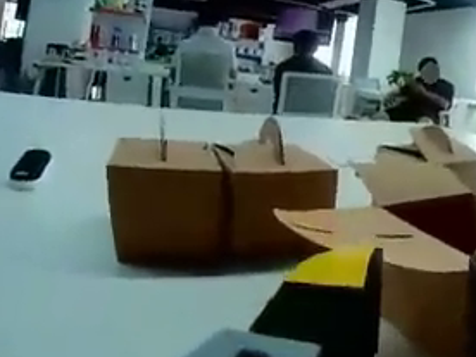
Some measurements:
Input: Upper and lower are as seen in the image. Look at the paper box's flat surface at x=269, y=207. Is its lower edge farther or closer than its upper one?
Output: farther
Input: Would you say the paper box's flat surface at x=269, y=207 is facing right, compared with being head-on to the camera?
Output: yes
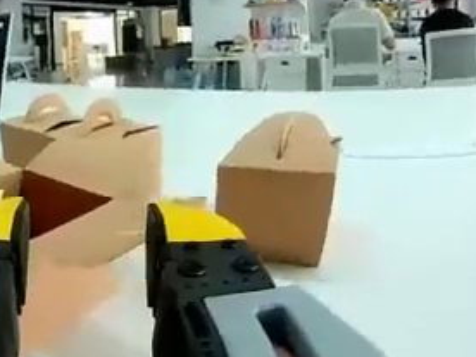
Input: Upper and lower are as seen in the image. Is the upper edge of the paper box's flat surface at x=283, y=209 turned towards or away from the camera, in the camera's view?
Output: towards the camera
